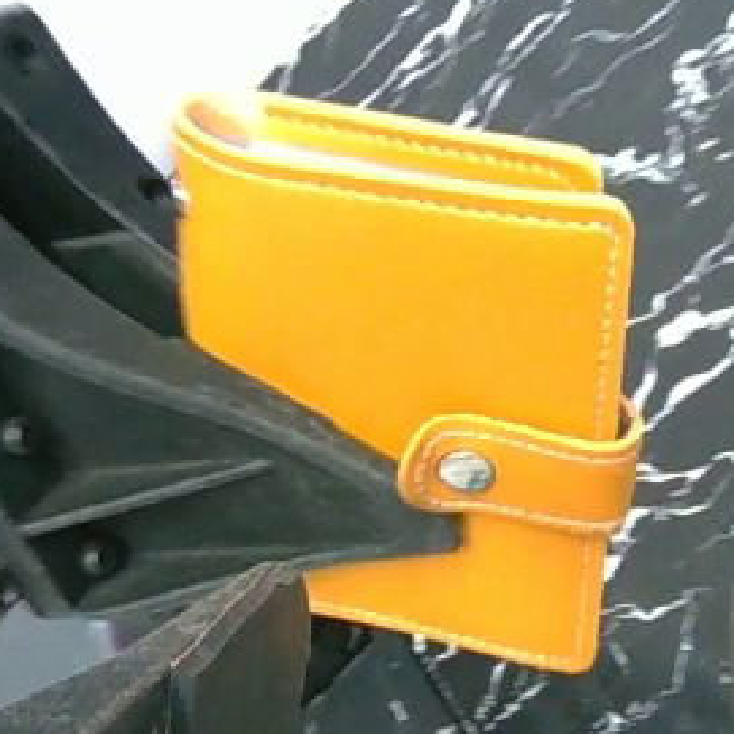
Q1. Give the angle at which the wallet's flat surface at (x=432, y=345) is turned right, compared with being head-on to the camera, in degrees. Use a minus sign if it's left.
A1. -24

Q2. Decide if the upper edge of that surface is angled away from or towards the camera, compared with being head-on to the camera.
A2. towards

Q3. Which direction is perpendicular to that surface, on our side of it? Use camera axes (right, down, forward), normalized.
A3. (-0.38, 0.54, -0.75)

